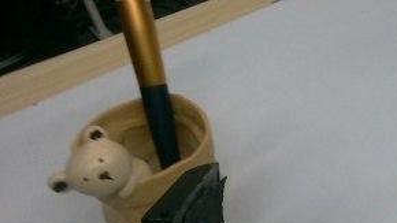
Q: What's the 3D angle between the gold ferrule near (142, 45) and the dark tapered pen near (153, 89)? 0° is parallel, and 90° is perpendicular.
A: 1 degree
